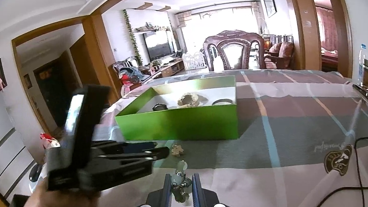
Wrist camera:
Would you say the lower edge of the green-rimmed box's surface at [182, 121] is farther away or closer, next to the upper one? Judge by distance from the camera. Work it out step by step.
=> Normal (right, down, forward): [-0.27, 0.45, -0.85]
Result: Farther away
